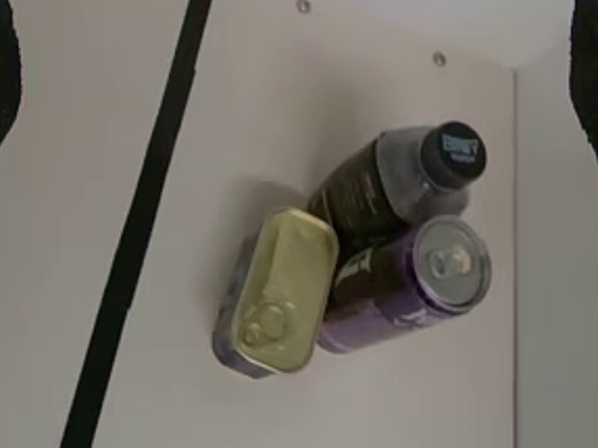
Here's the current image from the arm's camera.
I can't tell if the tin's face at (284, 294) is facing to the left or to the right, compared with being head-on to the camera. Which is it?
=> Right.
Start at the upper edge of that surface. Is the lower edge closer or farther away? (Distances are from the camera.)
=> Closer.
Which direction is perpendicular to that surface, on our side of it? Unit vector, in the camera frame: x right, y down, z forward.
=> x=0.38, y=-0.23, z=-0.89
